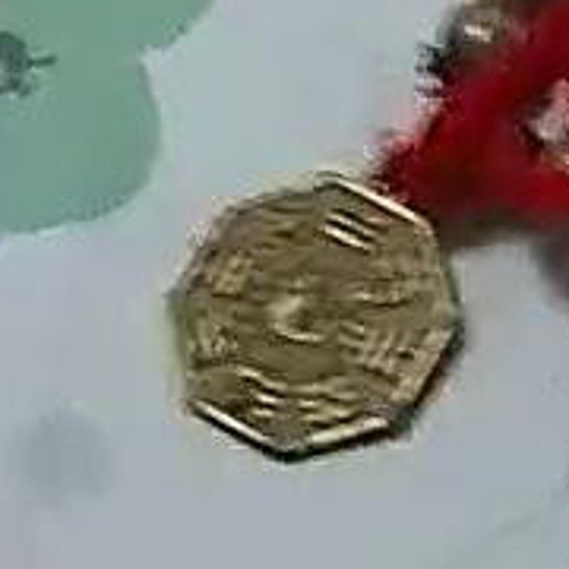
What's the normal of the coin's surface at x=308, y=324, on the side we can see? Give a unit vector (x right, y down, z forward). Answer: [-0.22, -0.46, -0.86]
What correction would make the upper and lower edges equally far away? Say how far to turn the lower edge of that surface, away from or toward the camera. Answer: Turn it 27° away from the camera
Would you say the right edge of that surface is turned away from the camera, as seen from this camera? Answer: No
